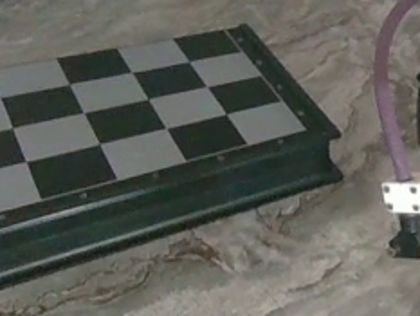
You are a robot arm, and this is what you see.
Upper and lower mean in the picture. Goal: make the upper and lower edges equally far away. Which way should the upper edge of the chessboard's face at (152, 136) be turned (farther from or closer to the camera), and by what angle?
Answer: turn it closer to the camera by 54 degrees
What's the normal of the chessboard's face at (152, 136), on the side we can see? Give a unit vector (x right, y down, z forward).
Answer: [-0.13, -0.79, -0.60]
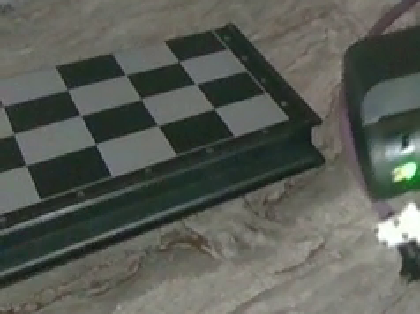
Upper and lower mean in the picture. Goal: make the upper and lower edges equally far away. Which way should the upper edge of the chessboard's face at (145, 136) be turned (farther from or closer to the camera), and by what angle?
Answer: turn it closer to the camera by 54 degrees
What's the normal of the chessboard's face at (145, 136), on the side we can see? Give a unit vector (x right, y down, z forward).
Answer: [-0.15, -0.77, -0.62]
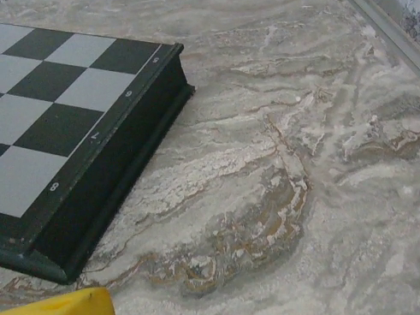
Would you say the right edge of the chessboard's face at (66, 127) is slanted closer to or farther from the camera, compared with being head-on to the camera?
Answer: closer
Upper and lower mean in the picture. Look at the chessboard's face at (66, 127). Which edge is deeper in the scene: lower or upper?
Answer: upper
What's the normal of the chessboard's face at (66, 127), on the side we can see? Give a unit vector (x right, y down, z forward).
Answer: [-0.18, -0.64, -0.74]
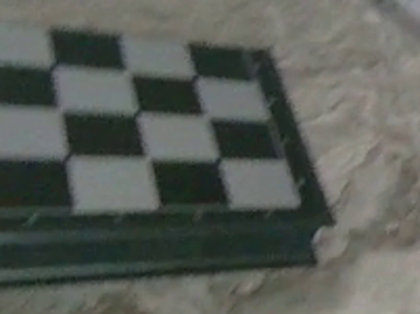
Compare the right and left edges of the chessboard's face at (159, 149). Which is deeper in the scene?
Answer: right
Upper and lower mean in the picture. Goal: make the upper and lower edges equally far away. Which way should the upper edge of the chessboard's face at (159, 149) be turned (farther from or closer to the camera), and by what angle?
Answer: turn it closer to the camera by 46 degrees
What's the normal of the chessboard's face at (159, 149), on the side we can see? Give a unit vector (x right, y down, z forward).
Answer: [0.22, -0.71, -0.67]
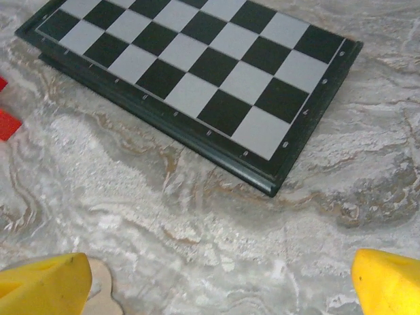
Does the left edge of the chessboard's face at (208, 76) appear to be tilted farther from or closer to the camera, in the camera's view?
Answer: farther
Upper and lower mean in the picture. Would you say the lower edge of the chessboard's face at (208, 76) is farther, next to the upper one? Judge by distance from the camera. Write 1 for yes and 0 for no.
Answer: 0
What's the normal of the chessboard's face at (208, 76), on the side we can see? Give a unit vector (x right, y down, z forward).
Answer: [-0.11, -0.37, -0.92]
